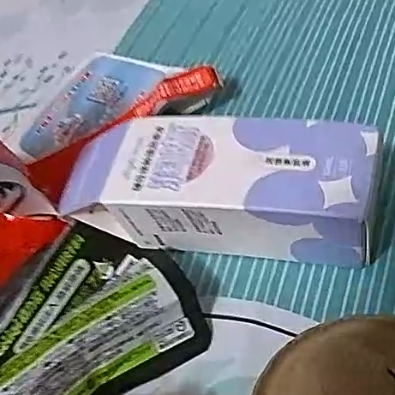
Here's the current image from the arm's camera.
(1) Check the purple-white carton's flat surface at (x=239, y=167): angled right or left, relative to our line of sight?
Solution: Left.
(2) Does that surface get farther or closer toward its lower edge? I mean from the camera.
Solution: Closer.
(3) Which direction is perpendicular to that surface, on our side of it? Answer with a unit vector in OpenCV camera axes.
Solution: [-0.30, -0.50, -0.81]
